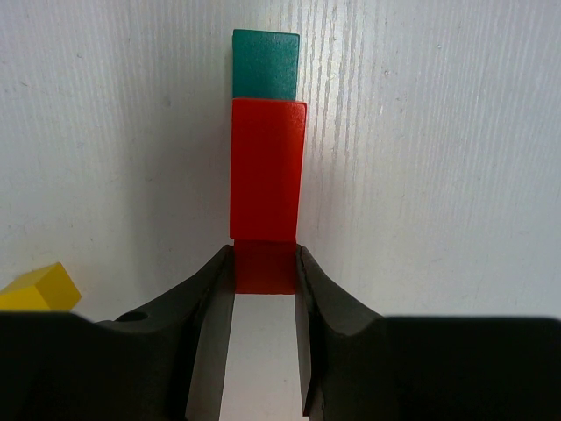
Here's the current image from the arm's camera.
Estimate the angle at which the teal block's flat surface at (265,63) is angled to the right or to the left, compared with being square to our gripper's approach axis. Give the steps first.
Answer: Normal (right, down, forward): (0.00, 0.34, -0.94)
Fingers: (0.01, -0.77, 0.64)
Result: 0 degrees
